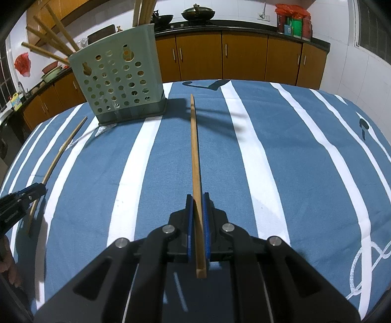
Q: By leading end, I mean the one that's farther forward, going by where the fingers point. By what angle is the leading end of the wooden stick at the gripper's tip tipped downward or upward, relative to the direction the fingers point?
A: 34° up.
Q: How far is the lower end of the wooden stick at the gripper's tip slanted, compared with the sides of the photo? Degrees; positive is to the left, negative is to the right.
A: -3
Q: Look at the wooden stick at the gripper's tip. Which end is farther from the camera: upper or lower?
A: Upper.
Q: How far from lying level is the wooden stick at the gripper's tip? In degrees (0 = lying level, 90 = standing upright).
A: 2°.
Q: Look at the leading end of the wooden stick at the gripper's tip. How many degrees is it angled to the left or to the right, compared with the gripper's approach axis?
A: 3° left.
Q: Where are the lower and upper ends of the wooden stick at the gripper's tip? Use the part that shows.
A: (201,278) and (192,94)
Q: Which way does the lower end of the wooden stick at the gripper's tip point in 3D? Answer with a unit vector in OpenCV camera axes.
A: (0.04, 0.74, -0.67)
